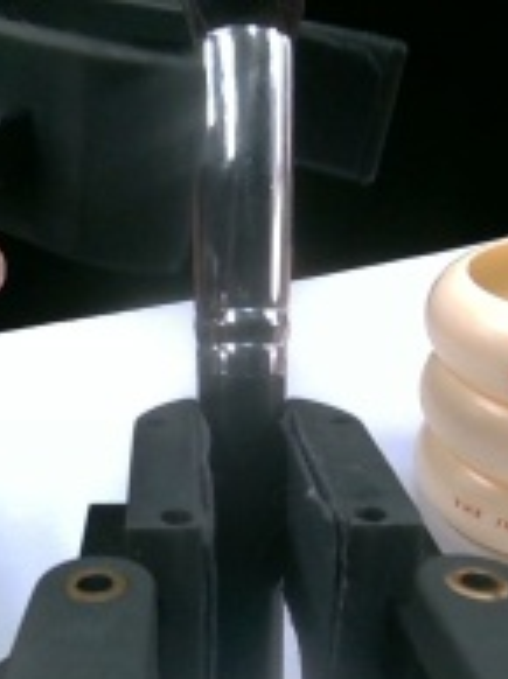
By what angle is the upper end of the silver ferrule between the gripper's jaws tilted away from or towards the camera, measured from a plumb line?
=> 29° away
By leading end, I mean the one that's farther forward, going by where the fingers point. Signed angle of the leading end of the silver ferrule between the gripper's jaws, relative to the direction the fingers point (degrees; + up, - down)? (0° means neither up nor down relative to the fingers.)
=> 74
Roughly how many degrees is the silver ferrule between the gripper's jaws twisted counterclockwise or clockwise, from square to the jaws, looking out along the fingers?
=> 2° clockwise
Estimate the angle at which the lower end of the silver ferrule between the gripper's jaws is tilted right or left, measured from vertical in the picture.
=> 2° left
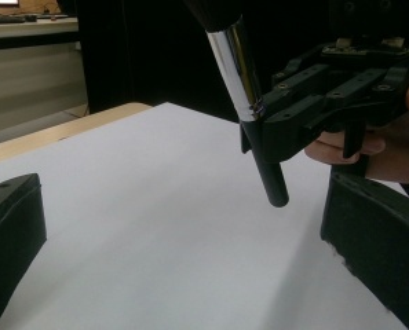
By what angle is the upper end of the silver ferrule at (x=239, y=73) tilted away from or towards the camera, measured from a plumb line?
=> 24° towards
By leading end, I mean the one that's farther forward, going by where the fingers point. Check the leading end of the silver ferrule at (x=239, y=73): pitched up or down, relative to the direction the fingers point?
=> down
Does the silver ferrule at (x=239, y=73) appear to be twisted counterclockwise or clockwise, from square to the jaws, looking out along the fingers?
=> counterclockwise
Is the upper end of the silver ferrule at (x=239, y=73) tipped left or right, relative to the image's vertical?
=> left
